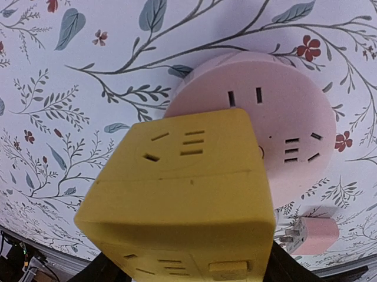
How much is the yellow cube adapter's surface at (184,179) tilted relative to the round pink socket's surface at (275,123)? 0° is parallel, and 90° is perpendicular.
85 degrees

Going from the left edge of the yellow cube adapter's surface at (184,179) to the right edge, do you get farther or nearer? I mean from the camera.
nearer

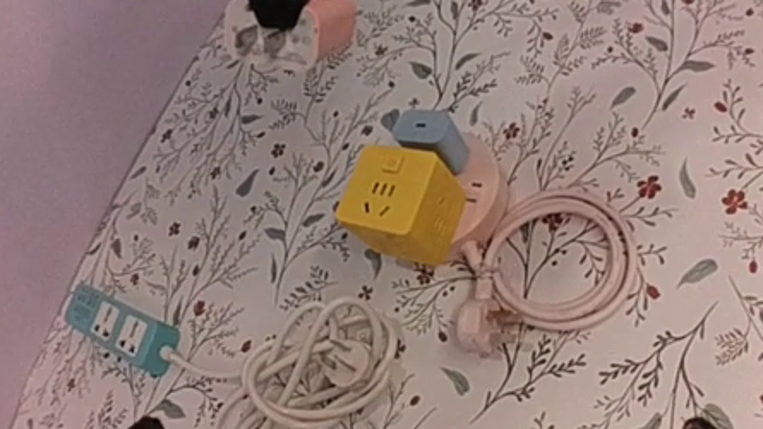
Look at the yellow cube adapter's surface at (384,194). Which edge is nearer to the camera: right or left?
right

